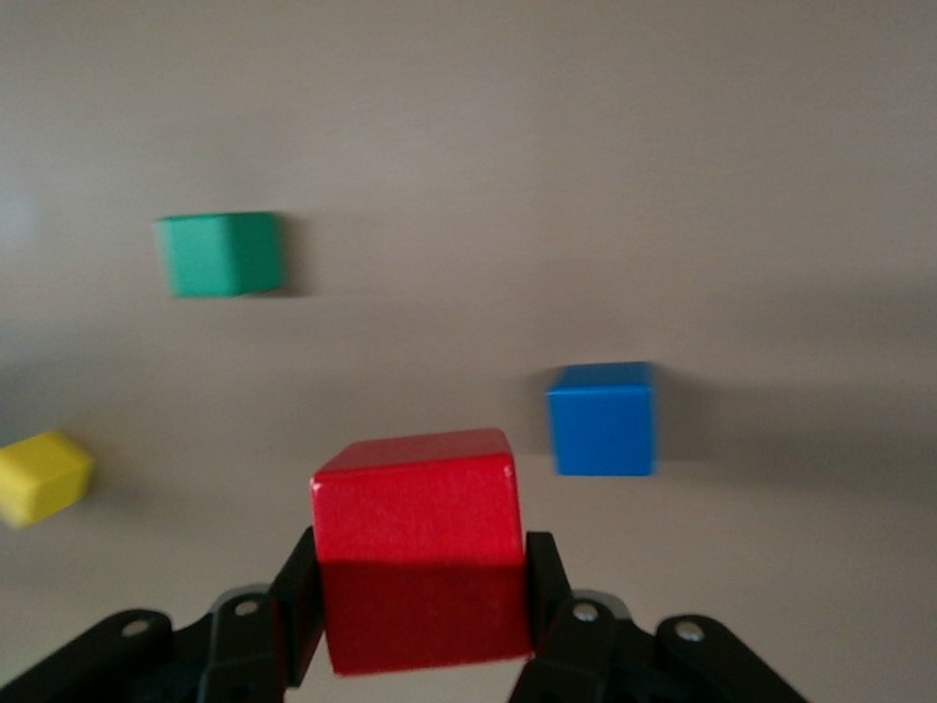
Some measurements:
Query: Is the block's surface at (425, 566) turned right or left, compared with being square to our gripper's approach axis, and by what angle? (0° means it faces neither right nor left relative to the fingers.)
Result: 0 degrees
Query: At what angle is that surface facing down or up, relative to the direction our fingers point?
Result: Up by 4 degrees
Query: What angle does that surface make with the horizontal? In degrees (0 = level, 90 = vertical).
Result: 23 degrees
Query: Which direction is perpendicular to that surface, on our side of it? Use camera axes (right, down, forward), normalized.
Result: [0.01, 0.03, -1.00]
